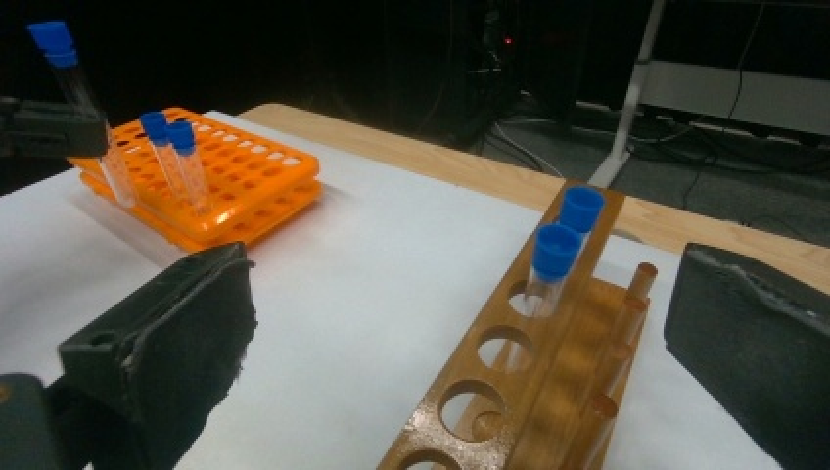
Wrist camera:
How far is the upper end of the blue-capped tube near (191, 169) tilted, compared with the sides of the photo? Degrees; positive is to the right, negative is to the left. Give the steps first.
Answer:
Ends: upper (178, 121); lower (204, 214)
Result: -16
